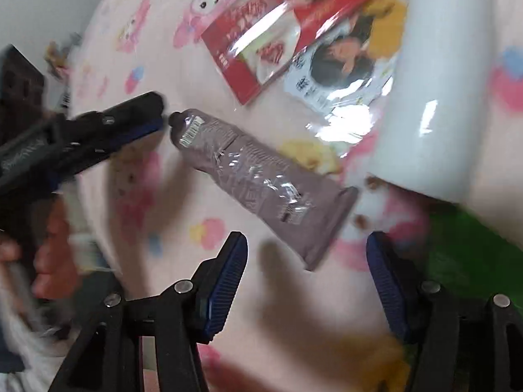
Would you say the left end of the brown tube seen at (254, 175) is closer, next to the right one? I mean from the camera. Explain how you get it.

Ends: left (171, 115); right (339, 233)
Axis, right to left (right, down, forward): (-0.76, -0.54, 0.37)
Result: No

